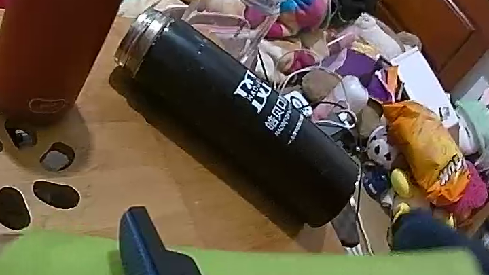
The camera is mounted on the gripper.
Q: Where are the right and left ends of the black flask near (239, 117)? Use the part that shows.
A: (343, 209) and (127, 31)
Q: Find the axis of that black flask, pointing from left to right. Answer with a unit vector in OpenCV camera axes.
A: (0.77, 0.61, 0.18)
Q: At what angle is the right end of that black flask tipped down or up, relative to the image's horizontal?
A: 40 deg down
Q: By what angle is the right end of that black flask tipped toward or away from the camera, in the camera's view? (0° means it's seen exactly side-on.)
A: 9 deg away
